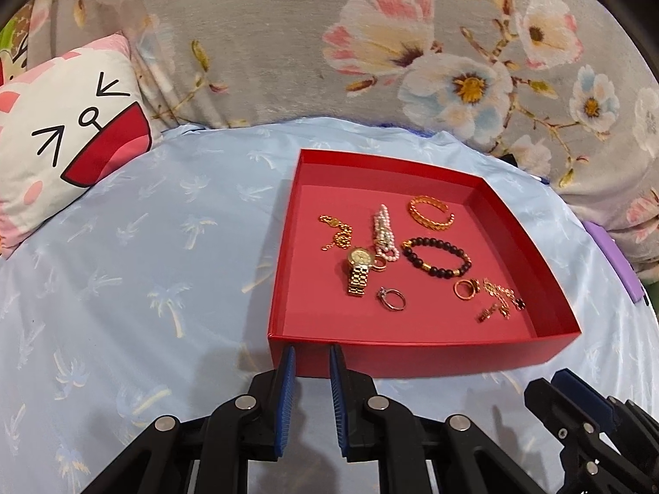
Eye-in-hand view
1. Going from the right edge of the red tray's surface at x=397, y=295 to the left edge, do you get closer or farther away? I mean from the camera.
closer
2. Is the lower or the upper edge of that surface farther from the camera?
upper
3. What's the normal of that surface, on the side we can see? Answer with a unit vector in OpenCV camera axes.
x=0.10, y=-0.73, z=-0.68
